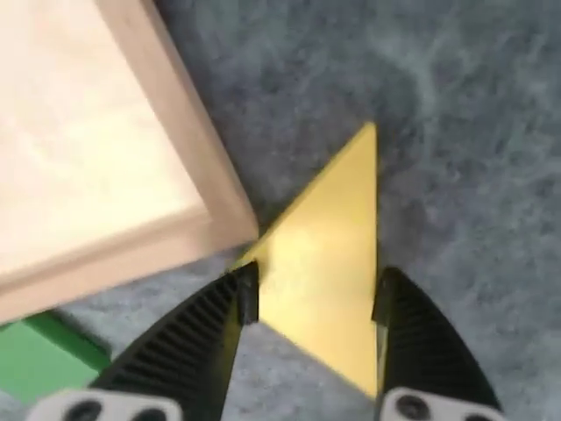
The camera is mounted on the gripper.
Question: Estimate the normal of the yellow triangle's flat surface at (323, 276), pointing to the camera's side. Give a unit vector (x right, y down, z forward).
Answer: (-0.06, 0.45, -0.89)

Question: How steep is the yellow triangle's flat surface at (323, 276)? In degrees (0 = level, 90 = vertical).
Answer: 3 degrees

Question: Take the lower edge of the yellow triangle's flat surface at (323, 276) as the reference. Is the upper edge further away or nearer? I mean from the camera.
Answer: Nearer

